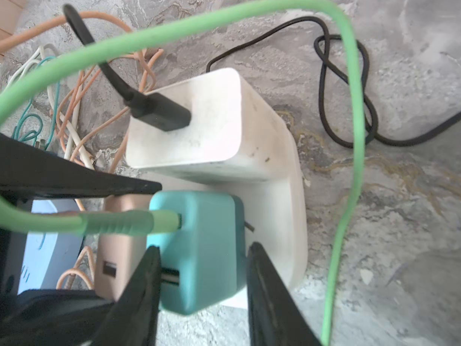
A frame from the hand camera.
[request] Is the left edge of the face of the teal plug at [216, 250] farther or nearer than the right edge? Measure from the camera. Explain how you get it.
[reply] Normal (right, down, forward): x=0.84, y=-0.05, z=-0.55
Result: nearer
